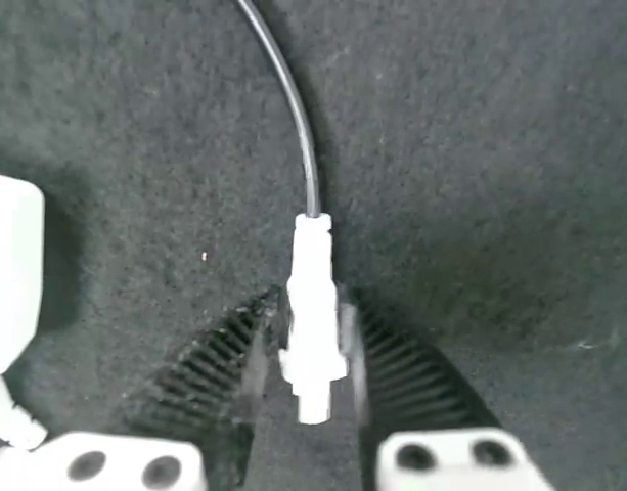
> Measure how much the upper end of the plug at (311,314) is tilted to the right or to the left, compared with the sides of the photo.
0°
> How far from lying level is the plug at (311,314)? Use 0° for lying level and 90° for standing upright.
11°
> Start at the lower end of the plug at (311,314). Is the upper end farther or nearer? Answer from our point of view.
nearer
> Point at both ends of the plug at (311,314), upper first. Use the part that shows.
(311,214) and (310,424)
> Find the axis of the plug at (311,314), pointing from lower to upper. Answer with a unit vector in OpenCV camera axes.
(0.01, -0.97, -0.23)
